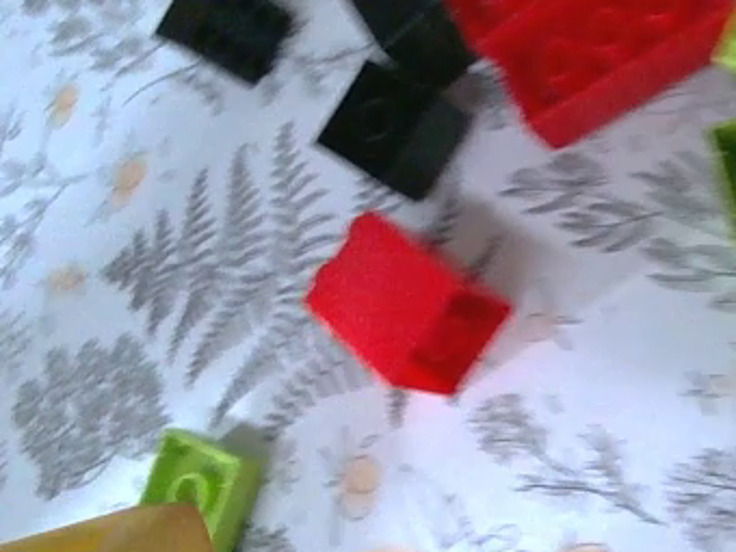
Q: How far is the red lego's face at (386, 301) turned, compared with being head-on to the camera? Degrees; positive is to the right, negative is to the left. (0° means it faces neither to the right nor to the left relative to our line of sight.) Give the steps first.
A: Normal (right, down, forward): x=-0.57, y=-0.24, z=-0.78
Result: -35
